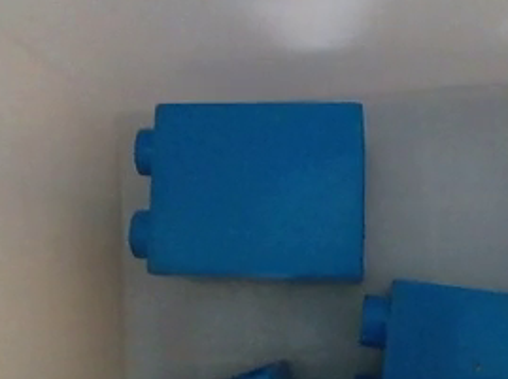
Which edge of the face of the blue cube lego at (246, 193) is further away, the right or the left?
The left edge.

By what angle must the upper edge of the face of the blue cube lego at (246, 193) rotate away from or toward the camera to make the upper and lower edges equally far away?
Turn it toward the camera by 8 degrees.

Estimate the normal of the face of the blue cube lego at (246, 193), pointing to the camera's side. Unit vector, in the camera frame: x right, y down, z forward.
[-0.16, -0.14, -0.98]

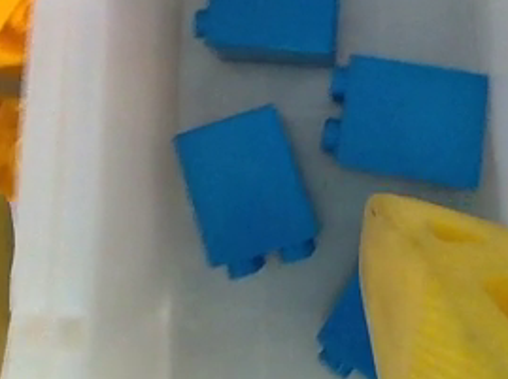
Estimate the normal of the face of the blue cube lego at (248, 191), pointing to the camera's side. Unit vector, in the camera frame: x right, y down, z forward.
[-0.11, 0.02, -0.99]

